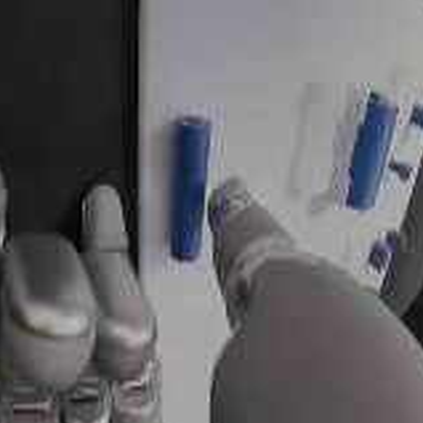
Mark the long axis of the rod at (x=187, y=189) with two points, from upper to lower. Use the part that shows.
(x=193, y=115) and (x=181, y=262)
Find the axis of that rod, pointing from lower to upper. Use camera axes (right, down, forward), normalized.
x=0.13, y=-0.89, z=-0.44
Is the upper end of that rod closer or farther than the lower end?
Closer.
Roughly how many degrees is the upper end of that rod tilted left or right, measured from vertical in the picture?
4° right.
